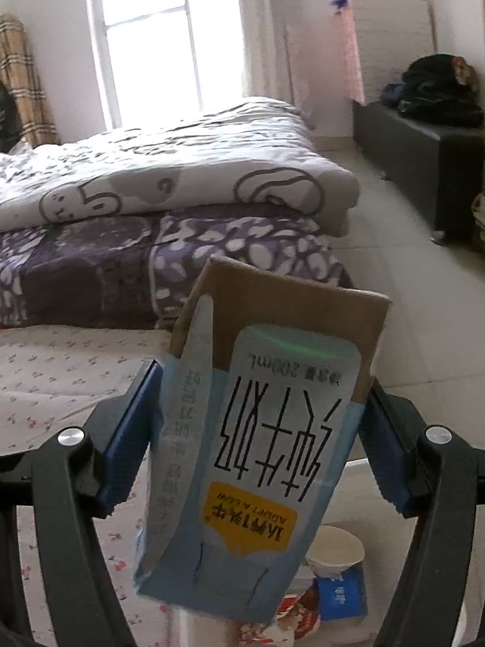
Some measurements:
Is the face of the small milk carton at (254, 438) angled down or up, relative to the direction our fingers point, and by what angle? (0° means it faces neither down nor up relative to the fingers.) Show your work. Normal (right, down, forward): (-0.15, -0.12, -0.98)
Fingers: (0.03, -0.38, 0.93)
Result: 29° up.
